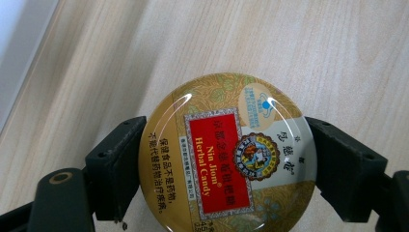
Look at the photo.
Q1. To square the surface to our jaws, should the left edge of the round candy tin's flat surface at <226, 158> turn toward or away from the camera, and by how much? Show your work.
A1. Normal (right, down, forward): x=0.00, y=-0.09, z=-1.00
Line between the fingertips: x=1.00, y=0.00, z=0.00
Result: 0 degrees

